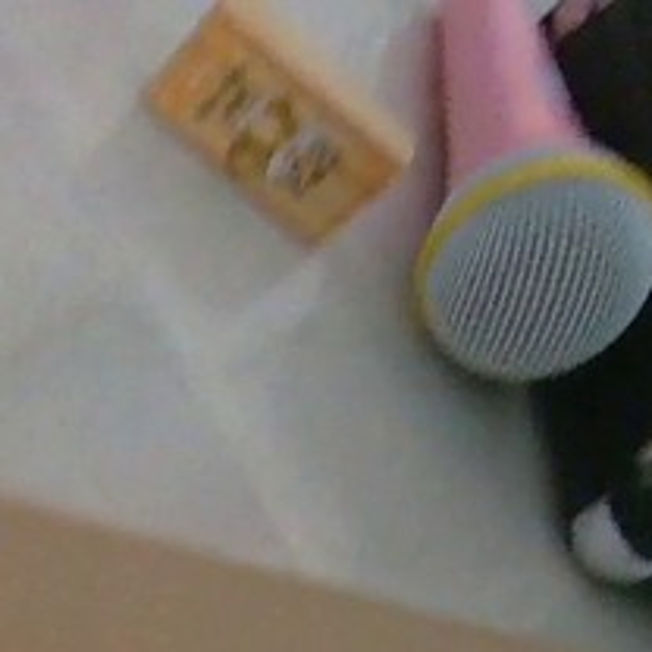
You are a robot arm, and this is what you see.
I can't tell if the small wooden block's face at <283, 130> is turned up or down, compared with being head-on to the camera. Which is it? Down.
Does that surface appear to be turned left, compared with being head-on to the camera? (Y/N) Y
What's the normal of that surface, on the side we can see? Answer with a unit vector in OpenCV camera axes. [-0.13, 0.52, -0.84]
